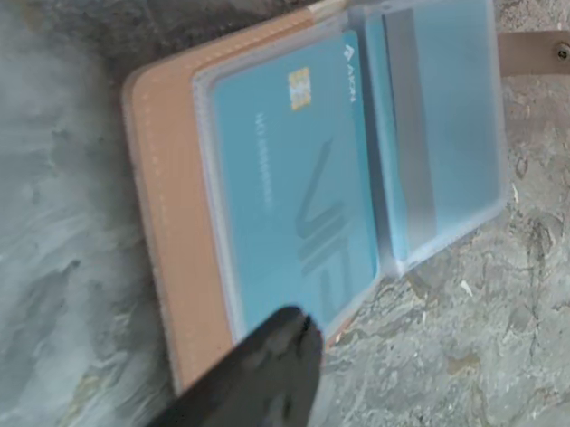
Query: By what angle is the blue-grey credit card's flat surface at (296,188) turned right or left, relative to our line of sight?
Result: right by 47 degrees
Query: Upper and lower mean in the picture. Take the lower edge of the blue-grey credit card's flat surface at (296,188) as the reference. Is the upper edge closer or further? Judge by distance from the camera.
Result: closer
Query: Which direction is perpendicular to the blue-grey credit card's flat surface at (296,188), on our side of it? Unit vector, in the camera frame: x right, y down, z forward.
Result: x=0.71, y=0.20, z=-0.68
